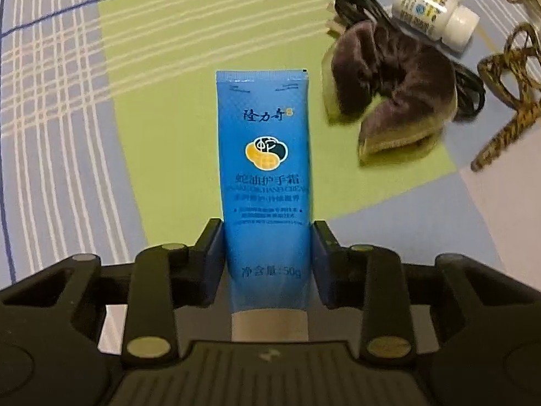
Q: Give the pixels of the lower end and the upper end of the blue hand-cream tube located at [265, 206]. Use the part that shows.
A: [270, 341] and [260, 70]
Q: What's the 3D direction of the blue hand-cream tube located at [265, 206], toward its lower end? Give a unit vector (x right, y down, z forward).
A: (0.03, 0.99, 0.15)
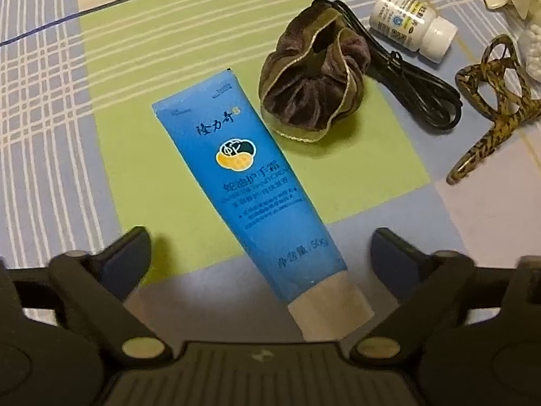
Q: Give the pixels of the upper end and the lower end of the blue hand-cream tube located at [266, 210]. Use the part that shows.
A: [190, 81] and [345, 335]
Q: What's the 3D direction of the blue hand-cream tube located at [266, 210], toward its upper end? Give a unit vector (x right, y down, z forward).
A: (-0.48, -0.77, 0.43)
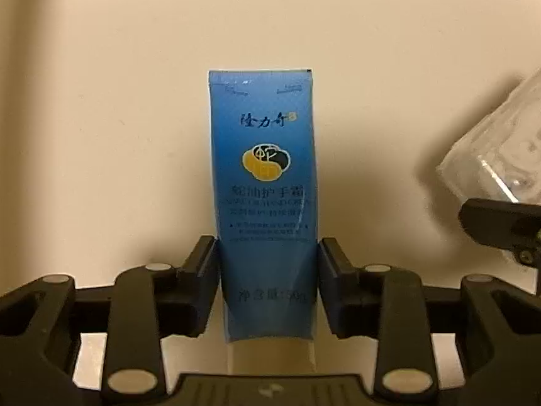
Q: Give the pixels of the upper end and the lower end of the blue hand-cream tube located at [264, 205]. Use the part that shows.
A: [260, 68] and [270, 341]
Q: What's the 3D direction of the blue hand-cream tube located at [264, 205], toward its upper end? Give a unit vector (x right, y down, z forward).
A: (-0.04, -1.00, -0.01)
